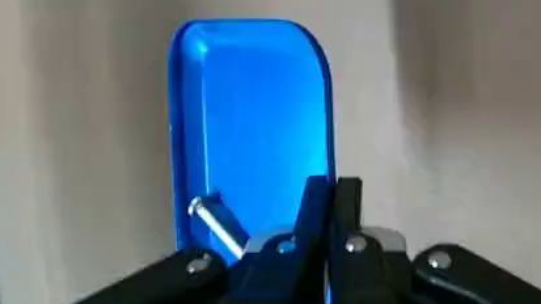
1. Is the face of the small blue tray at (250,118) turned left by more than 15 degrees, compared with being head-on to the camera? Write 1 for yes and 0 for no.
1
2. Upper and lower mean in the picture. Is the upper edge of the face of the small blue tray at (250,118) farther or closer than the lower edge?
Closer
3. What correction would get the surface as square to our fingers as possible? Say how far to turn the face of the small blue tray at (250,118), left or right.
Turn it right by 22 degrees
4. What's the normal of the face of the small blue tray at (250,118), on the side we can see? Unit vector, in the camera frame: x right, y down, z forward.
[-0.54, 0.30, -0.79]
